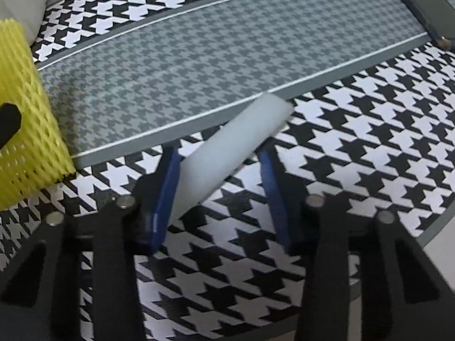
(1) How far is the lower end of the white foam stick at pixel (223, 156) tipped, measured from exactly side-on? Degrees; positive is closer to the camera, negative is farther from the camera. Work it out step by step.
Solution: Ends: lower (162, 215); upper (281, 94)
Axis, upper to lower (right, down, forward): [-0.68, 0.72, -0.11]
Result: 9
